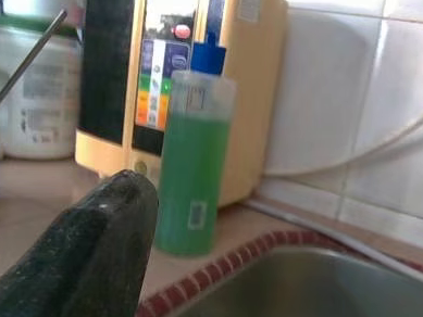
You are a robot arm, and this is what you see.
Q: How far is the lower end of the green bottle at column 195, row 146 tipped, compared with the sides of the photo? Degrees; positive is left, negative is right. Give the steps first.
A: Ends: lower column 181, row 254; upper column 210, row 36
Result: 7
